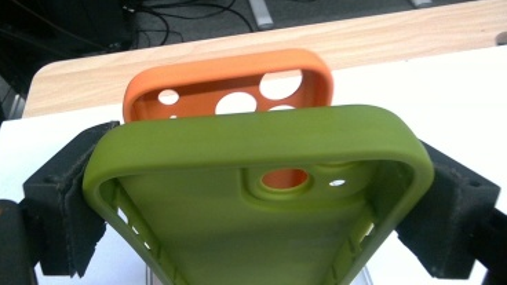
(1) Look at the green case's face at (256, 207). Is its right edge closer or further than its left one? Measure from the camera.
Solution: further
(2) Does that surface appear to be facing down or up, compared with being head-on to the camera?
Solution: down
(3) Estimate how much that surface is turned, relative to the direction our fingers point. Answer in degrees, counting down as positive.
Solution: 24
